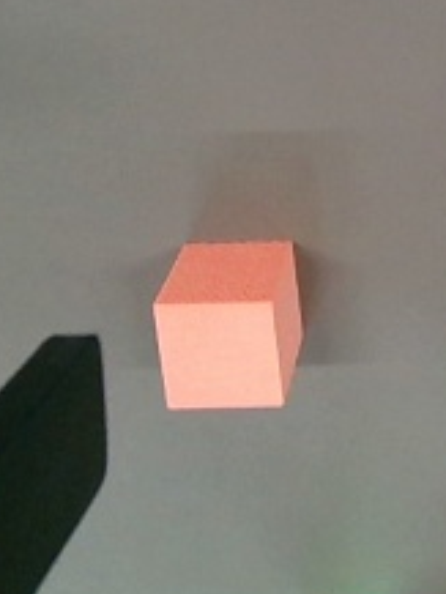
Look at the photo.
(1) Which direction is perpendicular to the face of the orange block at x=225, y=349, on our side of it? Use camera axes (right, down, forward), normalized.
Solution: x=-0.21, y=0.52, z=-0.83
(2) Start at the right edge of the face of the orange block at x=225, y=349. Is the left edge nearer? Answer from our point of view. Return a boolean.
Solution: false
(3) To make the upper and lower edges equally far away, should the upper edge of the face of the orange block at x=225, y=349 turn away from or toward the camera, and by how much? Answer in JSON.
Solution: {"turn": "away", "degrees": 34}
